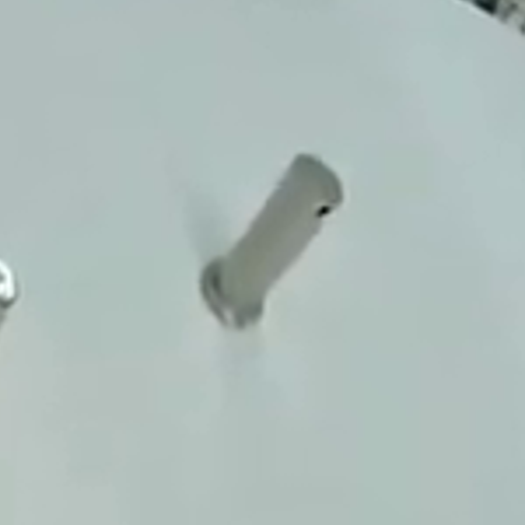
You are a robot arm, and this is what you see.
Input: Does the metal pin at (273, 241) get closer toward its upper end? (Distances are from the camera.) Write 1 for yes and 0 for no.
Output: 1
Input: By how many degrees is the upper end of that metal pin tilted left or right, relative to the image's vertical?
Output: right by 38°
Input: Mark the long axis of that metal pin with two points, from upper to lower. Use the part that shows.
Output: (328, 167) and (215, 313)
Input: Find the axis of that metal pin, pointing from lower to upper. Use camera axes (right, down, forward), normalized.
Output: [0.53, -0.60, -0.60]
